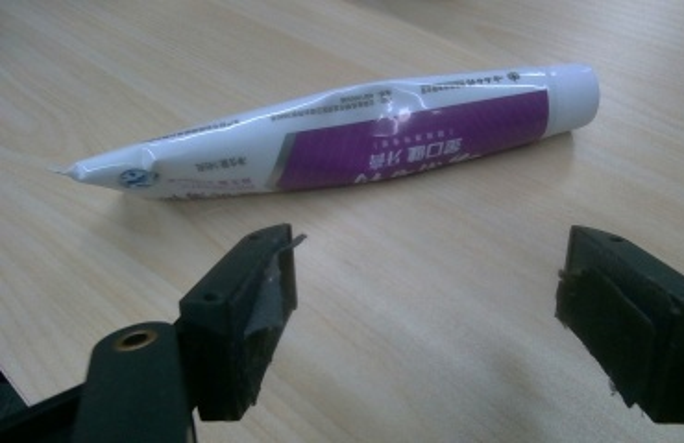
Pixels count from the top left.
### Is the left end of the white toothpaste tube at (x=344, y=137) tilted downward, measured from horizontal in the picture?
Yes

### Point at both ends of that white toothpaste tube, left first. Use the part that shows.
(x=67, y=186) and (x=598, y=92)

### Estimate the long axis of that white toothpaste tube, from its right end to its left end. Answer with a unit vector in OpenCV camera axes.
(-0.98, 0.21, -0.03)

